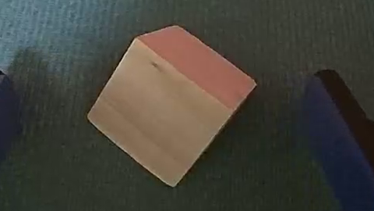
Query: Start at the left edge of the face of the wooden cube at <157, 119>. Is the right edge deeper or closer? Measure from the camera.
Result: Closer.
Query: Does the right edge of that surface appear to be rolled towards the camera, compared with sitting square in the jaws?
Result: Yes.
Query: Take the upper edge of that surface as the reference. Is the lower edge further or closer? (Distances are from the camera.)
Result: Further.
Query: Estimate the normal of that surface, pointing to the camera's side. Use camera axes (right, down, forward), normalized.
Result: [-0.43, 0.37, -0.82]
